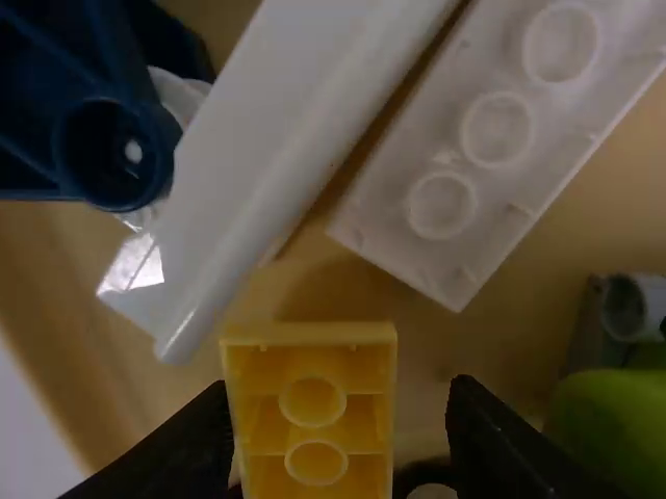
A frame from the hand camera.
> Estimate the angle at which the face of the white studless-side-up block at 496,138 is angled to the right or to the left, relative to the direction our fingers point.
2° left
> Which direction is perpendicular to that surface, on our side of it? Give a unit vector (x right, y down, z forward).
[-0.06, 0.32, -0.95]
